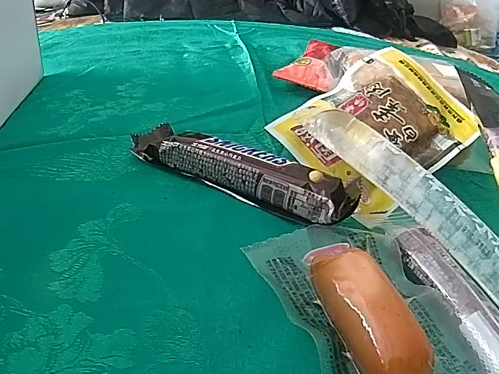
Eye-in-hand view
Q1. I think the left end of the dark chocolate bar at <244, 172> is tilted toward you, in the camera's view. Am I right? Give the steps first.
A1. Ends: left <132, 135>; right <353, 217>
Axis, right to left (right, down, forward): [-0.85, -0.33, 0.41]
Result: no

